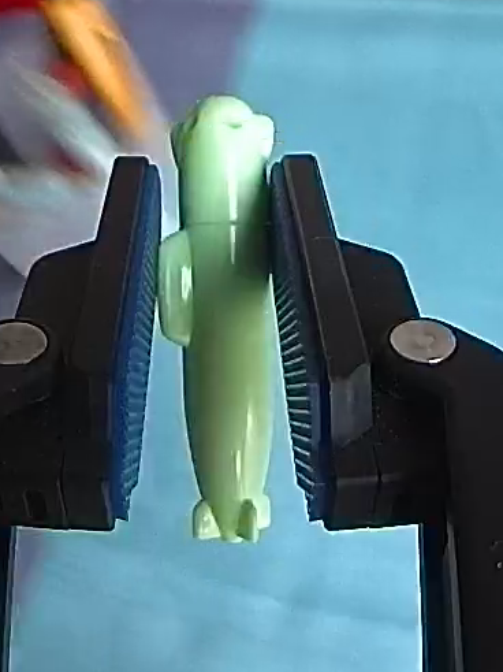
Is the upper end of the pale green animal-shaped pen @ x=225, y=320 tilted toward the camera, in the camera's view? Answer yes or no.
yes
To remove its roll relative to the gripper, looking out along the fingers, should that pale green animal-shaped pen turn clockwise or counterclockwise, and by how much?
turn it 2° clockwise
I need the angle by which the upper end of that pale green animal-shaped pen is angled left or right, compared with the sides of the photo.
2° left
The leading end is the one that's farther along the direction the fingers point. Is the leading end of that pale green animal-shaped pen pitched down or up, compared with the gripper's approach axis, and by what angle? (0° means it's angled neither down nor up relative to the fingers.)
62° up
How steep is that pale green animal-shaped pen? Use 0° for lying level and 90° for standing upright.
32°
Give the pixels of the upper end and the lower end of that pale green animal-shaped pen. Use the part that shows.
x=219, y=96 and x=231, y=541
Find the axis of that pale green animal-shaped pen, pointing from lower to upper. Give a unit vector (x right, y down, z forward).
x=-0.03, y=-0.98, z=-0.22
